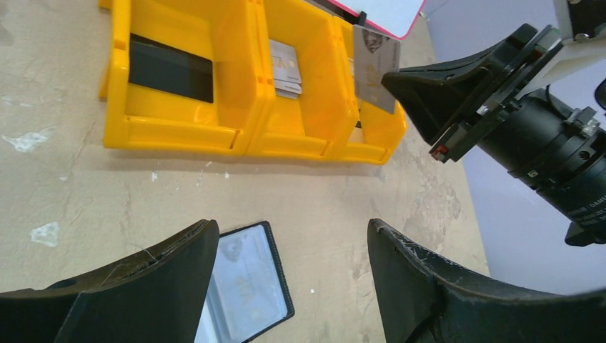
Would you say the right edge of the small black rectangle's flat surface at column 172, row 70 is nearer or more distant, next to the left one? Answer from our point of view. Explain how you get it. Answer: Normal (right, down, forward): (0.63, -0.26, -0.74)
Result: More distant.
